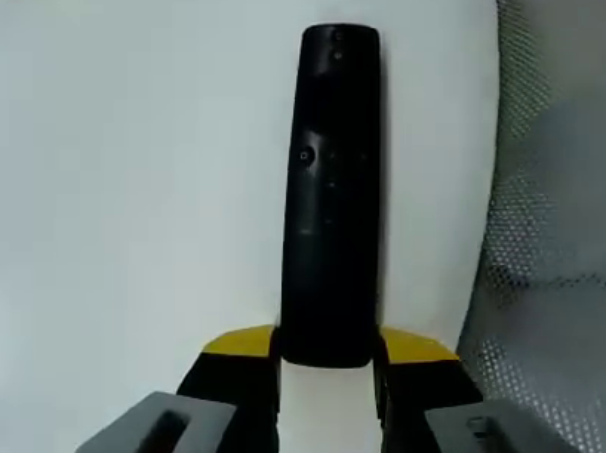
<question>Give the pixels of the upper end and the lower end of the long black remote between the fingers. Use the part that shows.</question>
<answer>344,24 and 328,367</answer>
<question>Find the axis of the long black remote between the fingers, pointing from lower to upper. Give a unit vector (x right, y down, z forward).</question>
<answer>[0.06, -1.00, -0.01]</answer>
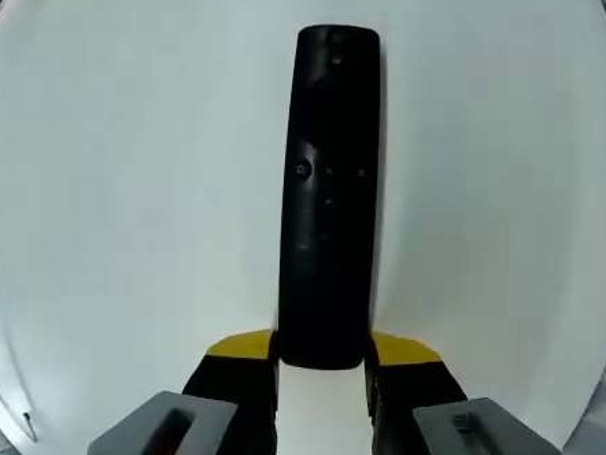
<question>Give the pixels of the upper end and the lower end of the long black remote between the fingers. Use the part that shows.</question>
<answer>338,25 and 322,368</answer>
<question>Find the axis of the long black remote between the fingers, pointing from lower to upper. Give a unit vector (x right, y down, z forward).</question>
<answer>[0.04, -0.99, -0.10]</answer>
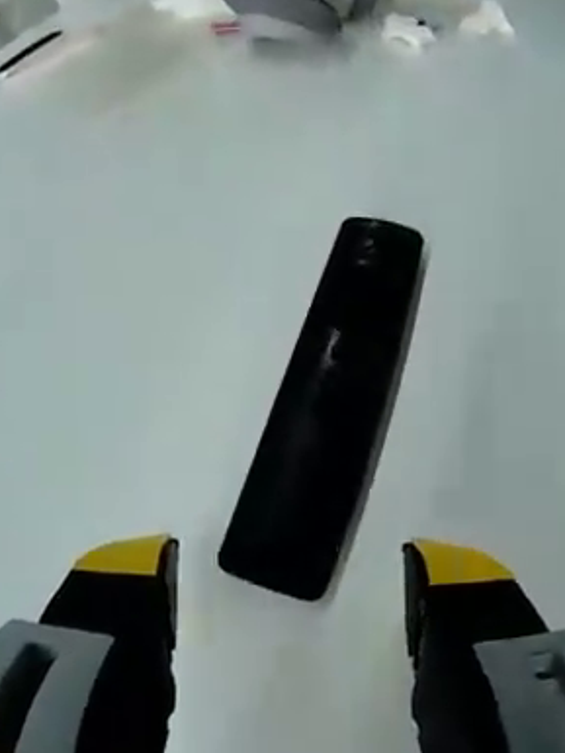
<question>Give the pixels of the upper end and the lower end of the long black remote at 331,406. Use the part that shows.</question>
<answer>382,220 and 272,590</answer>
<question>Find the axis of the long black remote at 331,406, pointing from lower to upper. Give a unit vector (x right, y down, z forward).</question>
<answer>[0.31, -0.91, 0.29]</answer>
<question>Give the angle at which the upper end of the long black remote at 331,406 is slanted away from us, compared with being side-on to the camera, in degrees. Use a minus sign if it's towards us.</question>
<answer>18</answer>
